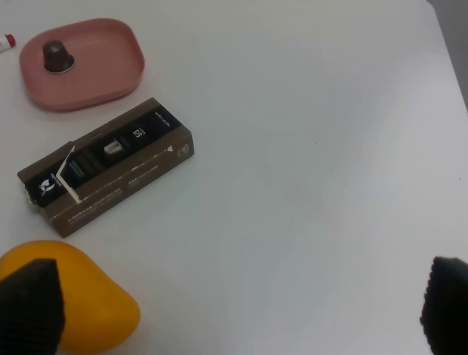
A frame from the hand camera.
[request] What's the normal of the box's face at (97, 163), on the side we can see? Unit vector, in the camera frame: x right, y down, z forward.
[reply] [0.00, -0.57, -0.82]
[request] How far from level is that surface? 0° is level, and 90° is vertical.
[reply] 2 deg
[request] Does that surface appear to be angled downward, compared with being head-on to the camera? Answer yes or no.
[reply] No
